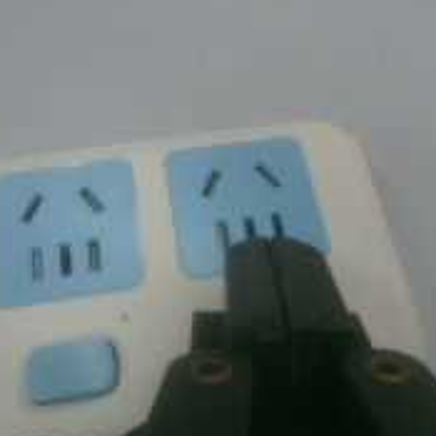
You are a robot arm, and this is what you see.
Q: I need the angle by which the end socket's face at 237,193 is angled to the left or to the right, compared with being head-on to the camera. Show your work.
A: Normal (right, down, forward): x=0.04, y=-0.47, z=-0.88
Result: right by 5°
